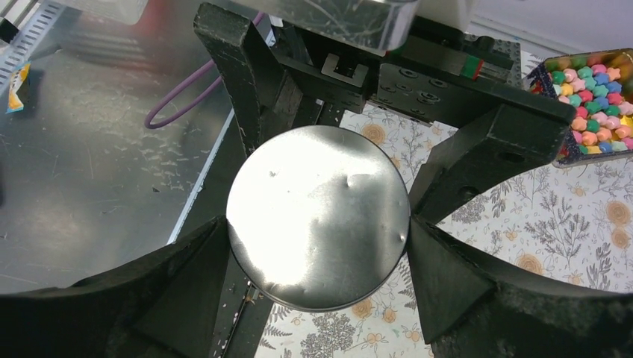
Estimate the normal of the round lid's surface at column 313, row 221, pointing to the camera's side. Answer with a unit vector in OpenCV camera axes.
[-0.03, -0.29, -0.96]

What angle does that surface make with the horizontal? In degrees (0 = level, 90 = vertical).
5 degrees

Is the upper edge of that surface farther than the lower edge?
Yes

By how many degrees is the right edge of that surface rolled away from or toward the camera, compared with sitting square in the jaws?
0 degrees

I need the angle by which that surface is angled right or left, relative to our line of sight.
2 degrees left

